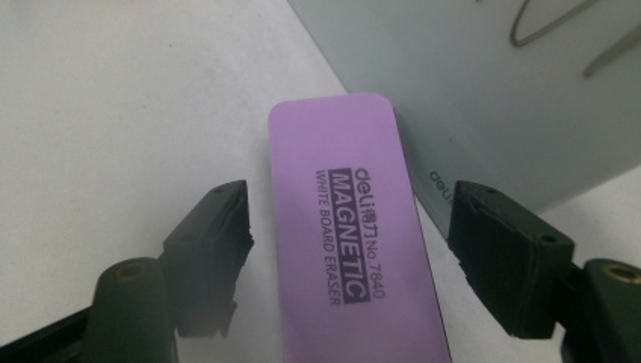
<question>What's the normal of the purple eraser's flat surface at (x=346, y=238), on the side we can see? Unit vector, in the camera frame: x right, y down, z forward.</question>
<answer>[-0.01, -0.37, -0.93]</answer>
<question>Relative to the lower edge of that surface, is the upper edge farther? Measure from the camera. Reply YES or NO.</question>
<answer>YES</answer>
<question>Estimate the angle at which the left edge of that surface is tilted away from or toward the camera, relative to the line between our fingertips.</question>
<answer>1° away</answer>
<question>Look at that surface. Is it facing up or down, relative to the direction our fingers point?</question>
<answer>up</answer>
